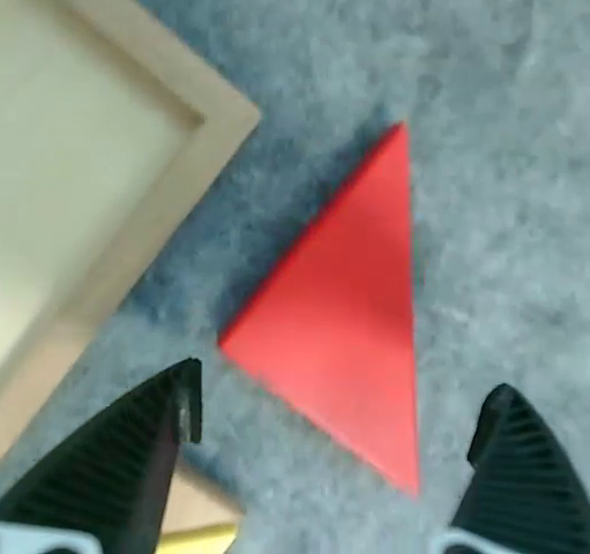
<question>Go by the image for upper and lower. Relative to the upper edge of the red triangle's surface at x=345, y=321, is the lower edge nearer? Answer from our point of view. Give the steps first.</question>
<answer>Normal (right, down, forward): (0.19, 0.18, -0.96)
Result: no</answer>
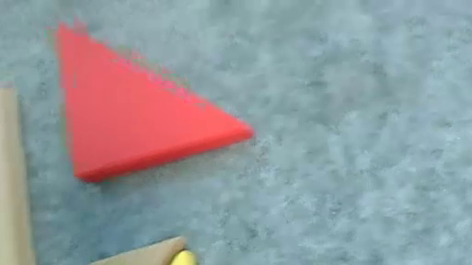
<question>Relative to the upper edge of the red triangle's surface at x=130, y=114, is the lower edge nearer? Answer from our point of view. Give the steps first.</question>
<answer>Normal (right, down, forward): (-0.29, -0.39, -0.87)
Result: yes</answer>
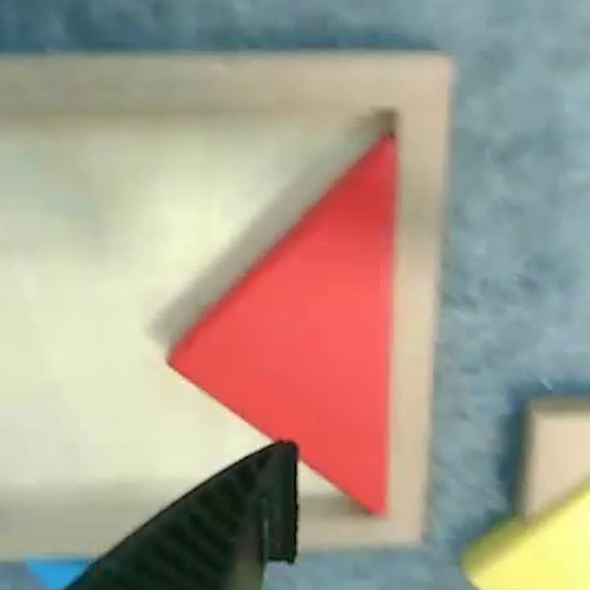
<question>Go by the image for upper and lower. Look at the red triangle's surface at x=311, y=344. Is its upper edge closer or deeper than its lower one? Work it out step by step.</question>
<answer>Normal (right, down, forward): (-0.01, 0.44, -0.90)
Result: closer</answer>
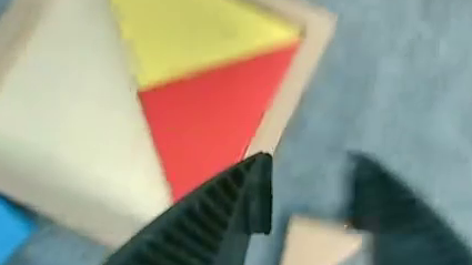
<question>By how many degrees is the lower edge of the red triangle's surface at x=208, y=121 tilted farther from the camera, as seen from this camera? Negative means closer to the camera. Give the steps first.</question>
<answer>Normal (right, down, forward): (-0.09, 0.00, -1.00)
Result: -1</answer>
